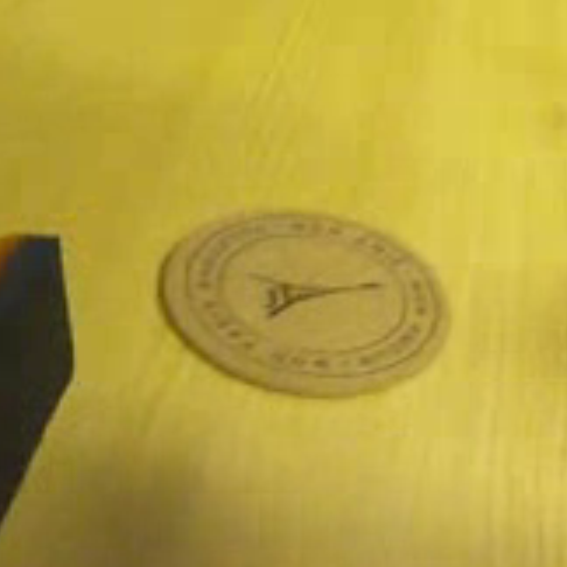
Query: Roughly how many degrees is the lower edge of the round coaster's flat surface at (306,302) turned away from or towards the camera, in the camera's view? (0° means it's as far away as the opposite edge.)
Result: towards by 43°
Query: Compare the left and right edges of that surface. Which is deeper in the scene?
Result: right
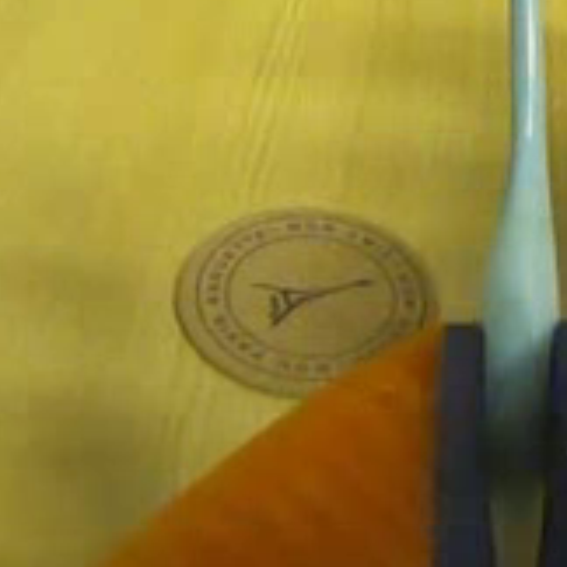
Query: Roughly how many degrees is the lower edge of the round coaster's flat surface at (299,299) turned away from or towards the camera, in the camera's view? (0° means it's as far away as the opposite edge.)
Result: towards by 35°
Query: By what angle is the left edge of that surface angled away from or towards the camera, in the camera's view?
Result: towards by 4°
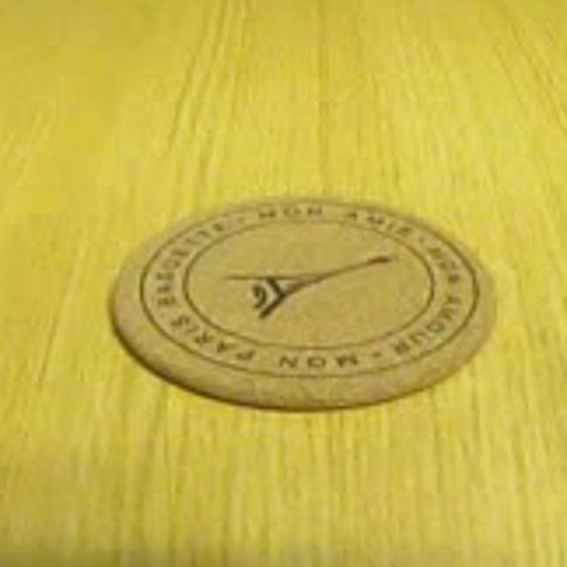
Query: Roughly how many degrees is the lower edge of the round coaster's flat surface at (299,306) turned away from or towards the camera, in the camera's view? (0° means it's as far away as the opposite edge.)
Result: towards by 55°
